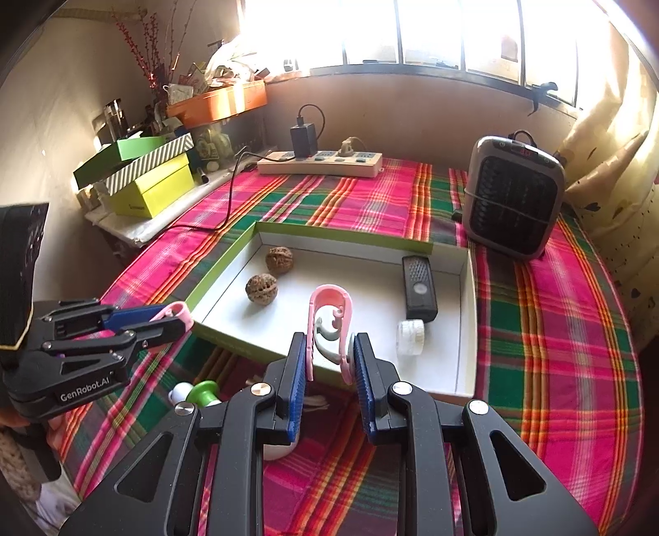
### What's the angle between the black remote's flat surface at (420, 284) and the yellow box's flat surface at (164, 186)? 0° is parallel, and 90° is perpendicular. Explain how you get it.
Normal (right, down, forward): (-0.15, -0.72, -0.68)
Other normal: (0.92, 0.25, -0.31)
Result: 84 degrees

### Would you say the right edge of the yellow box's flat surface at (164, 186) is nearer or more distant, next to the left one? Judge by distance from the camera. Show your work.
Normal (right, down, forward): (0.92, 0.25, -0.31)
Result: More distant

